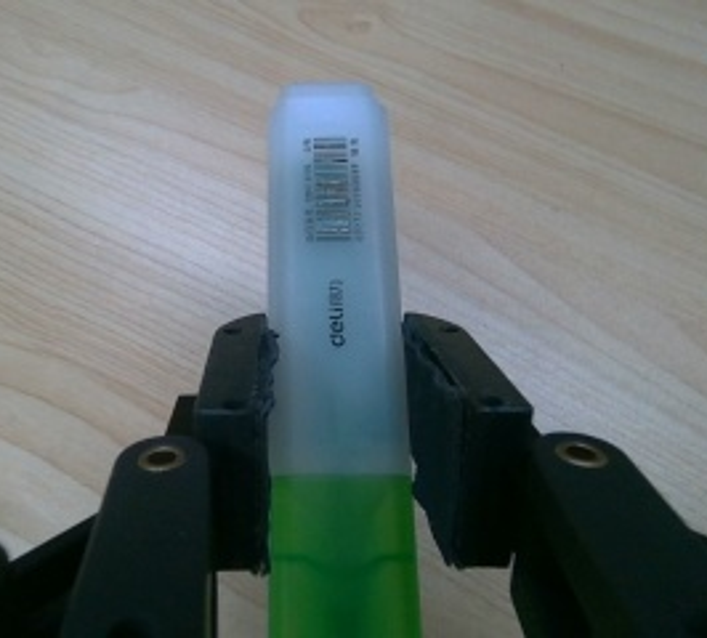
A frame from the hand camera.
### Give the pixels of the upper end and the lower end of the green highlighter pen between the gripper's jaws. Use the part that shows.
(321, 83) and (355, 637)

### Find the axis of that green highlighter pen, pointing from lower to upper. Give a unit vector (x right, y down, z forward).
x=-0.07, y=-0.95, z=0.31

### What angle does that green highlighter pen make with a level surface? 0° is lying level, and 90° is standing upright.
4°

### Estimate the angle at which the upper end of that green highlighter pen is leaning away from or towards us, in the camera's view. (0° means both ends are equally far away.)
18° away

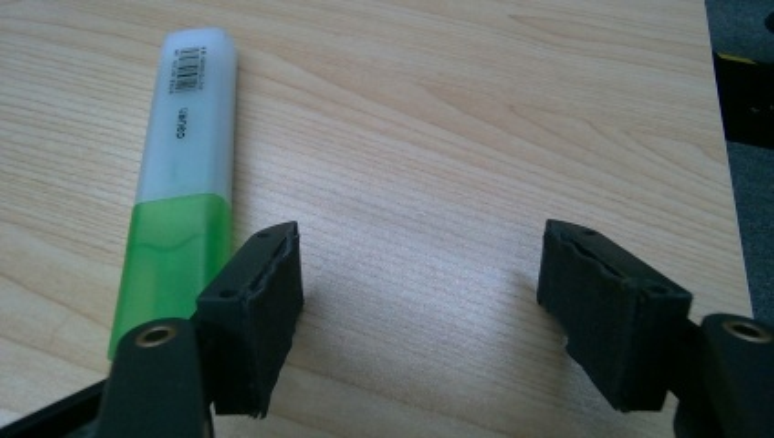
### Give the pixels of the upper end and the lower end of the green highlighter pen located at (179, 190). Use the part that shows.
(209, 25) and (151, 356)

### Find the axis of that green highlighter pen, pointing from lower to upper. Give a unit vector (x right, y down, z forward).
x=-0.12, y=-0.85, z=0.51

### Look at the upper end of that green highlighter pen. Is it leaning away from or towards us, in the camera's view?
away

